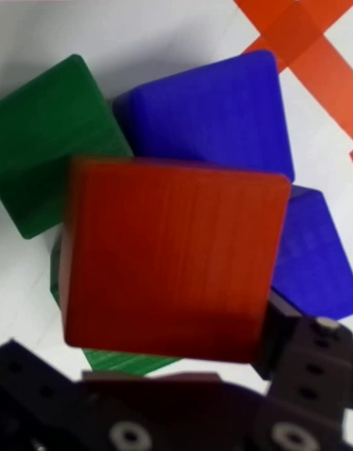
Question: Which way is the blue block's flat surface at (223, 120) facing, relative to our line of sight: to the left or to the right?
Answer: Right

